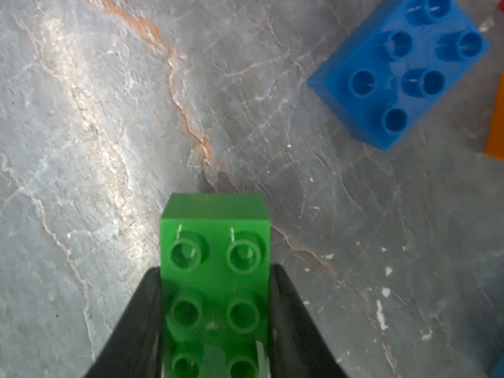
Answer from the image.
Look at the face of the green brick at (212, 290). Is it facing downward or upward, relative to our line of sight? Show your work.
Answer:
Normal (right, down, forward): [0.09, 0.25, -0.96]
Result: downward
